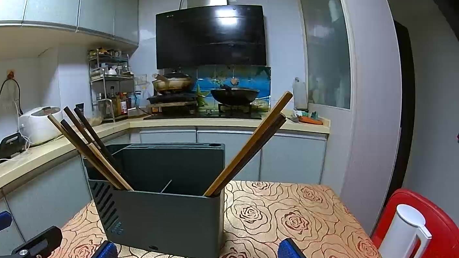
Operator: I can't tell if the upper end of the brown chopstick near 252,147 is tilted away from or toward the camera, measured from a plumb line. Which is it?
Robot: Toward
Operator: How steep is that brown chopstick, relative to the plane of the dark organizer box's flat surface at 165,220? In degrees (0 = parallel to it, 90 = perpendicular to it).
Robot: 12°
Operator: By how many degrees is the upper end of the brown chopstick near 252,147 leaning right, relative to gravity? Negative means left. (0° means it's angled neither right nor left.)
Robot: 36
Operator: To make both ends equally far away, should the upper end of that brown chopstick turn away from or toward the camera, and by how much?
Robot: Turn it 27° away from the camera
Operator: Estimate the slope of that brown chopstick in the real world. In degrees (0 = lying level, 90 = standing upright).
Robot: 52°
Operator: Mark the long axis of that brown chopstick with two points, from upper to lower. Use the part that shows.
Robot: 296,97 and 206,197
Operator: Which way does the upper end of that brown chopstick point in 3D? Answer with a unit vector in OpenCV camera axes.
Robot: [0.55, -0.73, -0.40]
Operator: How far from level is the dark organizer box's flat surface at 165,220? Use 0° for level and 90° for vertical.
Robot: 88°
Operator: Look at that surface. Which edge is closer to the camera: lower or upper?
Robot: Upper
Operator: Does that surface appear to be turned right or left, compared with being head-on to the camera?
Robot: Left
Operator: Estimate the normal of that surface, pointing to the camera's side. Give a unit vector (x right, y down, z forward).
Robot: [-0.09, 0.18, -0.98]
